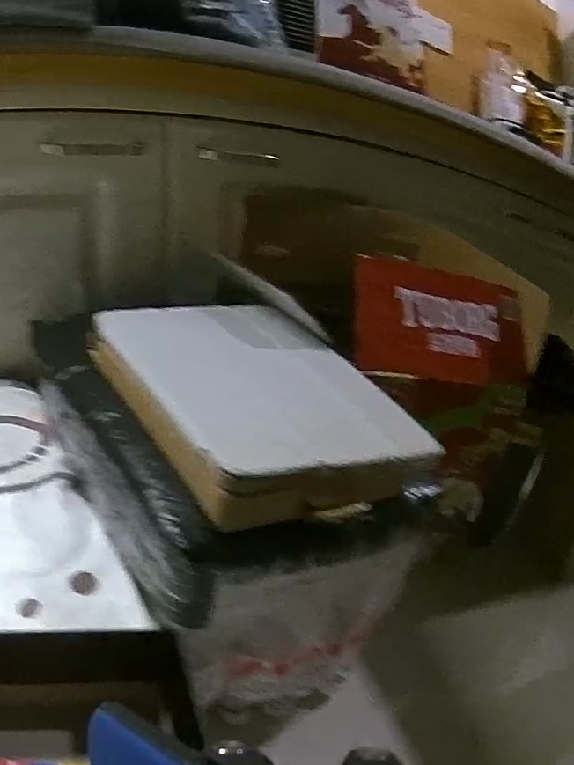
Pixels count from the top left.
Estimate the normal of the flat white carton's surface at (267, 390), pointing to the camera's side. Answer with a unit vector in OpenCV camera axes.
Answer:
(0.20, -0.89, -0.41)
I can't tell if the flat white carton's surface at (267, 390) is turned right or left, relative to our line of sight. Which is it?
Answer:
Right
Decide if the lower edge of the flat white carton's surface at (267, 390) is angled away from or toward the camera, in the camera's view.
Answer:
Toward the camera
